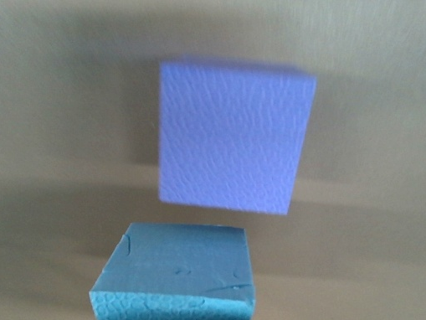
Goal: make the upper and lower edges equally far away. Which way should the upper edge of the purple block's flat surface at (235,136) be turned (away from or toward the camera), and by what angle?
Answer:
turn it 15 deg away from the camera
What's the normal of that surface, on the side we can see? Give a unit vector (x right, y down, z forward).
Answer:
[-0.06, 0.32, -0.94]
